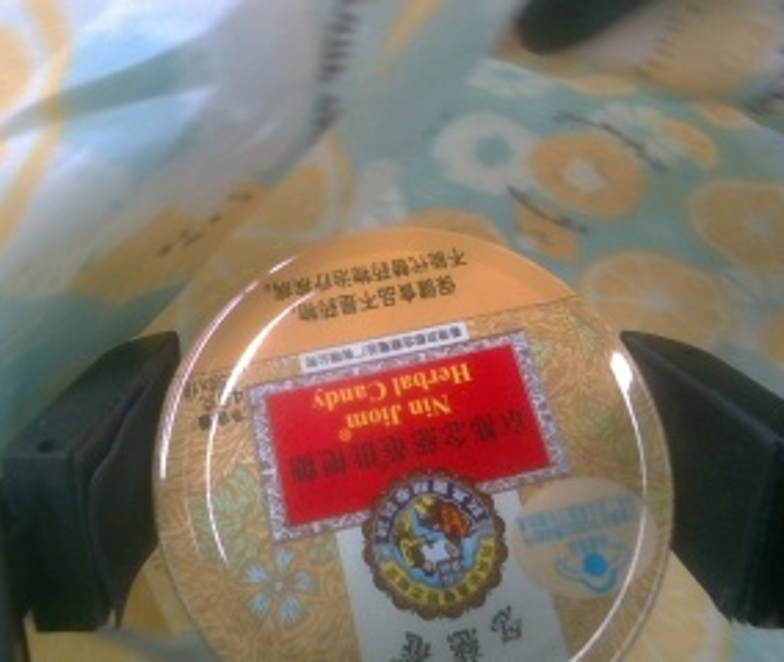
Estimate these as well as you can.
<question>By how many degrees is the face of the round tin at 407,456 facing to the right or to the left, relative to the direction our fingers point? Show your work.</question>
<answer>Normal (right, down, forward): x=0.12, y=-0.29, z=-0.95
Fingers: x=-0.08, y=-0.32, z=0.94
Result: Right by 2°</answer>
